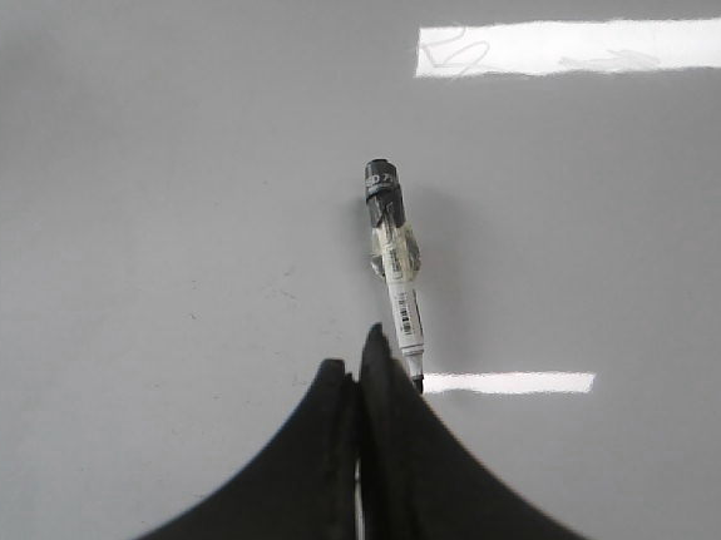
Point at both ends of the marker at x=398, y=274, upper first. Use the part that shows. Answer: x=377, y=159 and x=420, y=391
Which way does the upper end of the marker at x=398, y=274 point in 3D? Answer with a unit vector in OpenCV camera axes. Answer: x=-0.18, y=-0.98, z=-0.05
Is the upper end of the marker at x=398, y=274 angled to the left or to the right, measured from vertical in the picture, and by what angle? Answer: To the left by 10°
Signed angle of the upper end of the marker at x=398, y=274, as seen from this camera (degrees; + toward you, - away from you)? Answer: 4
